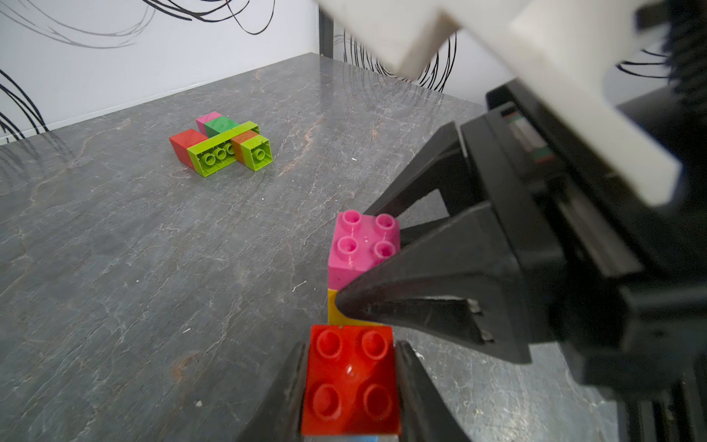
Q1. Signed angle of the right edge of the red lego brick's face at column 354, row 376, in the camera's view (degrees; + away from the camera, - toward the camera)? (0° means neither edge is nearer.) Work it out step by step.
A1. Normal (right, down, forward): [0.04, -0.60, -0.80]
Result: 2

